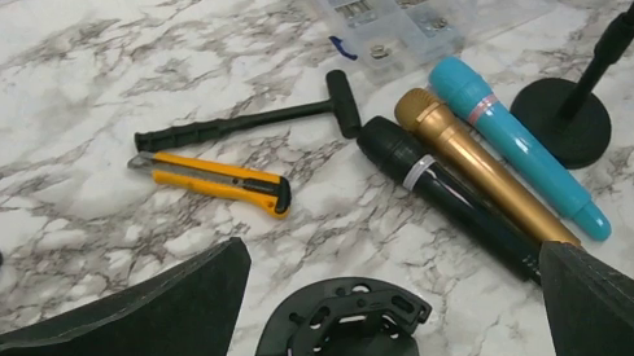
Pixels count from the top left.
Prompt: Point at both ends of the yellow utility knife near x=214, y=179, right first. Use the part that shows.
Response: x=292, y=196 and x=129, y=161

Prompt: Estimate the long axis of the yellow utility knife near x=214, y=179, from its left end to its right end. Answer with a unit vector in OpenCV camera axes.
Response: [0.96, 0.21, -0.18]

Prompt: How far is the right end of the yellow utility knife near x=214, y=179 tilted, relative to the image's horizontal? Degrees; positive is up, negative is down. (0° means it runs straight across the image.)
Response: -12

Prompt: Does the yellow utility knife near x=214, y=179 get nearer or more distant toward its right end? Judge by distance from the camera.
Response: nearer

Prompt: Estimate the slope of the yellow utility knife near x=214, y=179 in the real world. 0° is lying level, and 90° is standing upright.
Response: 1 deg

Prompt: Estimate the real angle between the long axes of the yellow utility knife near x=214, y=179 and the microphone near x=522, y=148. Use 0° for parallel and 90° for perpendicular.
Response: 36 deg

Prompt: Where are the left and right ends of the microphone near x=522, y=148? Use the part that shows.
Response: x=438, y=65 and x=609, y=236

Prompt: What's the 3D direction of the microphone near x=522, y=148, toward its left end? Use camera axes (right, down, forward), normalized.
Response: [-0.62, -0.71, 0.32]

